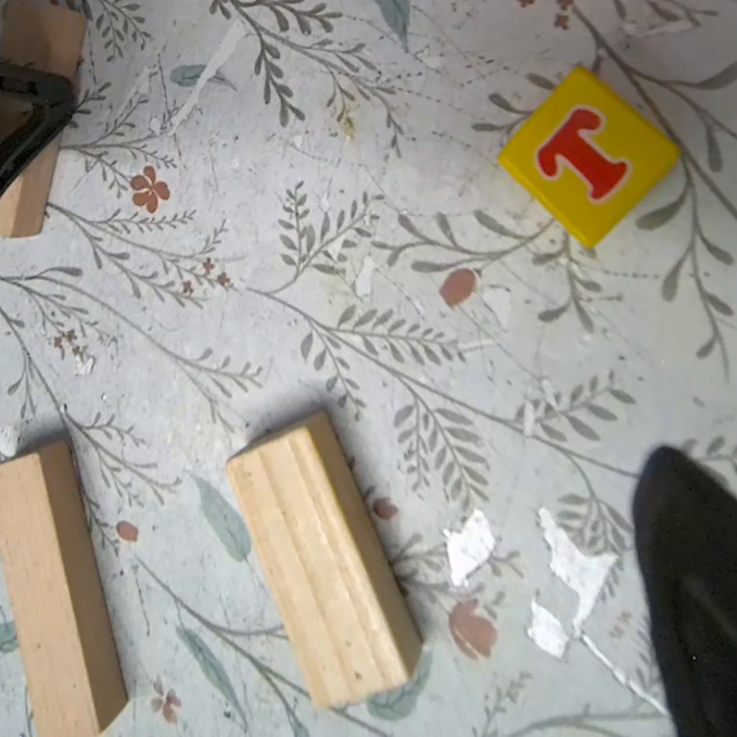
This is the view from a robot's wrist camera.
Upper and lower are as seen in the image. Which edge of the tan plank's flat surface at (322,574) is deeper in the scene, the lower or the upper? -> Lower.
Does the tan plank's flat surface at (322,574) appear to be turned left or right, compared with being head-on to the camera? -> Left.
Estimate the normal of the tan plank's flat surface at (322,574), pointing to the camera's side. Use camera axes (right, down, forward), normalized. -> (-0.31, 0.24, -0.92)
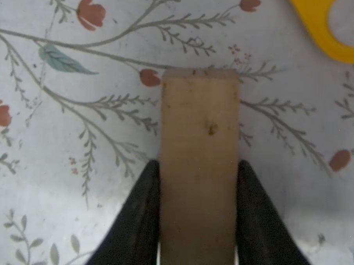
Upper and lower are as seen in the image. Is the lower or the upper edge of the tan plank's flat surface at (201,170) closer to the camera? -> Upper.
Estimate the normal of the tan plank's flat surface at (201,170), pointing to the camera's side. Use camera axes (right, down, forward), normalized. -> (-0.12, 0.37, -0.92)
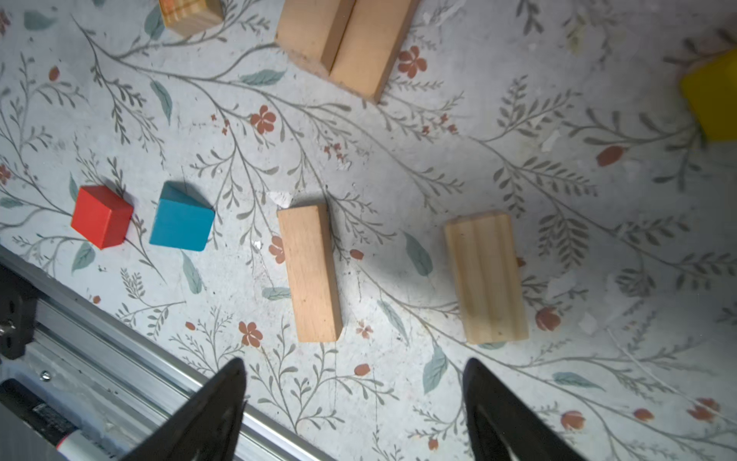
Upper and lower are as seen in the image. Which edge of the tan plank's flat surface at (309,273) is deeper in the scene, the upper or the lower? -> Lower.
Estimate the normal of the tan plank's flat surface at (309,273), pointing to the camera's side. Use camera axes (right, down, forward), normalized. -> (-0.15, 0.18, -0.97)
